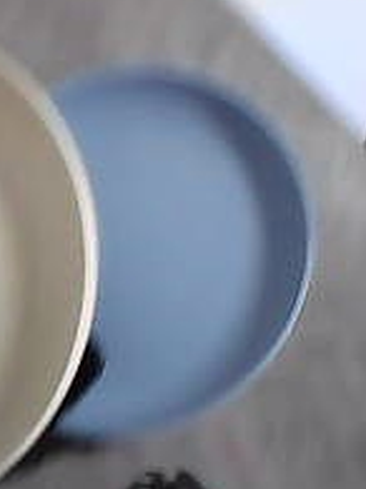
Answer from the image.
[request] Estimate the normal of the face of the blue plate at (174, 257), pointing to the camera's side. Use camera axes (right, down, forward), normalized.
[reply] (-0.32, -0.29, -0.90)
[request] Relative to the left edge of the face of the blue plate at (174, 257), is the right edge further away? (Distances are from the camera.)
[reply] no
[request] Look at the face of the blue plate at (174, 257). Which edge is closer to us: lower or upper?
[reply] lower
